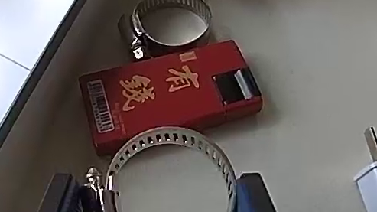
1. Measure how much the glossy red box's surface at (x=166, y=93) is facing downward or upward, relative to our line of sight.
Up by 30°.
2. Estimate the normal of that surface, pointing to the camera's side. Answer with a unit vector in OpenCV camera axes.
(0.06, -0.48, -0.87)
